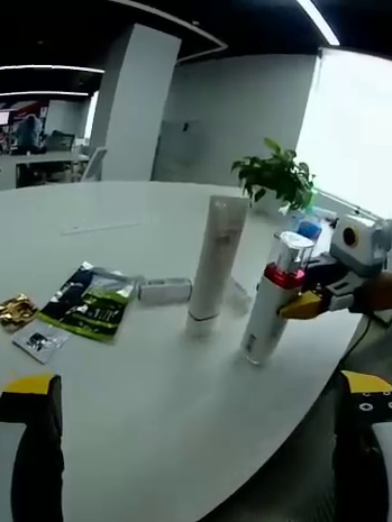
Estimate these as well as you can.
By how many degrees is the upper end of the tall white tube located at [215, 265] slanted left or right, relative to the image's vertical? 14° right.
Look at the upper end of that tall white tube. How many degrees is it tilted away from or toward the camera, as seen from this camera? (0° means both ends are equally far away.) 29° toward the camera.
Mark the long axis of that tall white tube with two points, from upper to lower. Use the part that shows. [233, 194] and [196, 336]
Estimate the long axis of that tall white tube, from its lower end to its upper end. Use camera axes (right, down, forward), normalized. (0.19, -0.88, -0.44)
